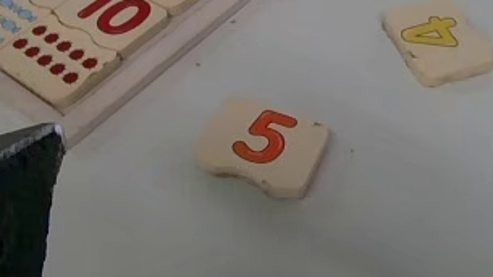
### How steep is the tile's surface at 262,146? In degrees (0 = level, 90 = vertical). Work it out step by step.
Normal (right, down, forward): (-0.04, -0.66, -0.75)
Up: (0.00, -0.62, -0.78)
Result: 4°

